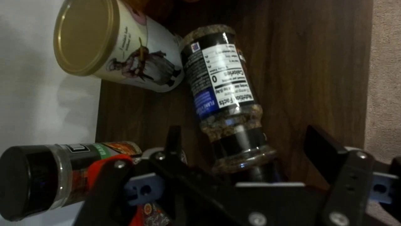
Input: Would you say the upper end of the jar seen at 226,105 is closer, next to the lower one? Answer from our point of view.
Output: no
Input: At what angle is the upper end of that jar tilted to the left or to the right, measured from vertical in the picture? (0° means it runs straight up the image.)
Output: 18° left
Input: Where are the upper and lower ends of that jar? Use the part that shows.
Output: 201,27 and 251,184
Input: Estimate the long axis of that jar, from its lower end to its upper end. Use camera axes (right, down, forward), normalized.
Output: (-0.29, -0.94, 0.16)
